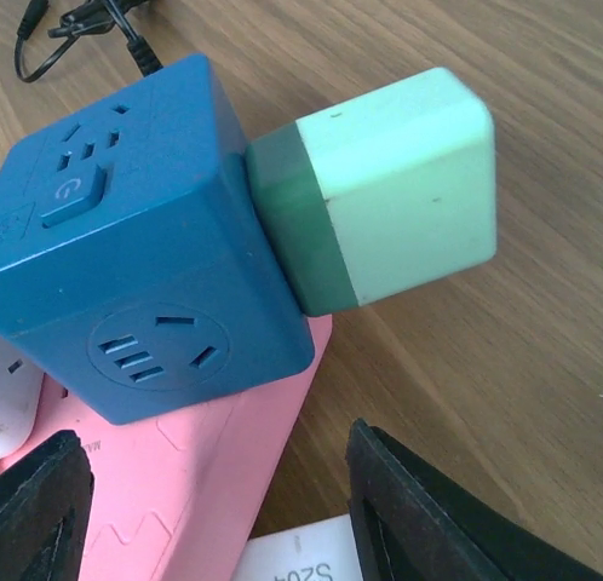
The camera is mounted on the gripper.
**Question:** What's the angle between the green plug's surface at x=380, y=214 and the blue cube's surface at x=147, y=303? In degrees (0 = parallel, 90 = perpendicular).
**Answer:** 2 degrees

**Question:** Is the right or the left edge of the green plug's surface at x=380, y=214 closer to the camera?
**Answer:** left

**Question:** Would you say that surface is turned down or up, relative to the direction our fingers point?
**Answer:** down

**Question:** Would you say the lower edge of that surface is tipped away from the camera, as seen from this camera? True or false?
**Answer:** true

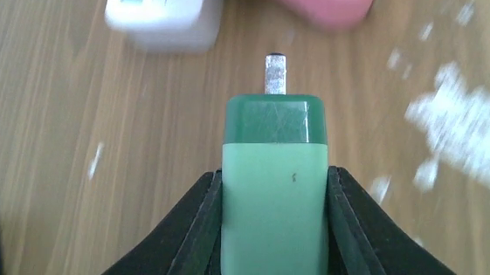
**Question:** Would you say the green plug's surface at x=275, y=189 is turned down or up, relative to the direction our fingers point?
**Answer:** up

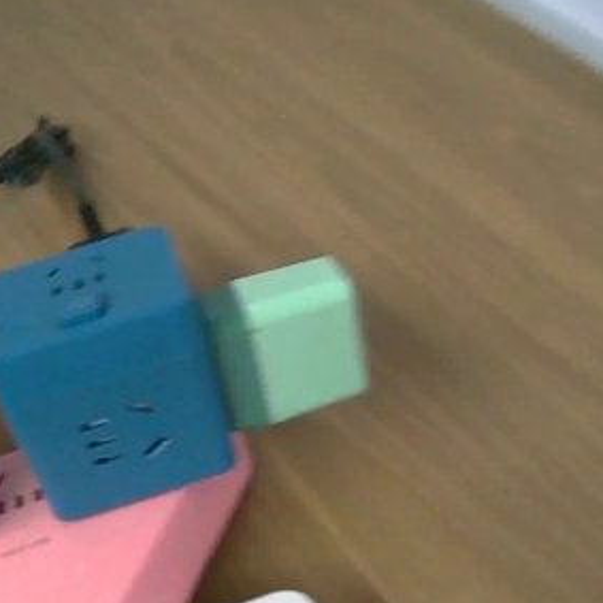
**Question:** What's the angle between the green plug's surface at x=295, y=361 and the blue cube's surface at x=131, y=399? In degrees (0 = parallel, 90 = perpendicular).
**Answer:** 2 degrees

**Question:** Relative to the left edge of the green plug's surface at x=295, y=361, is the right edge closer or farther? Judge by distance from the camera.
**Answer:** farther

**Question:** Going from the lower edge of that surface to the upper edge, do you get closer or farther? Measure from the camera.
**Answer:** closer

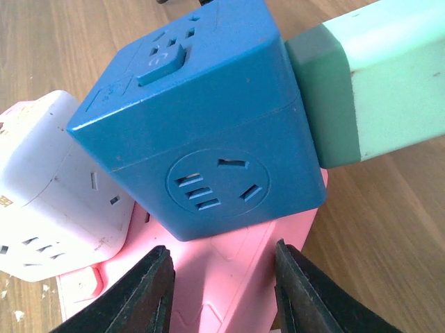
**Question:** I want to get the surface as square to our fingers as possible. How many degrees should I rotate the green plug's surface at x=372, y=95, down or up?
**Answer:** turn it 8 degrees up

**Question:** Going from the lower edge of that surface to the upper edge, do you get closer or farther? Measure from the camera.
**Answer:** closer

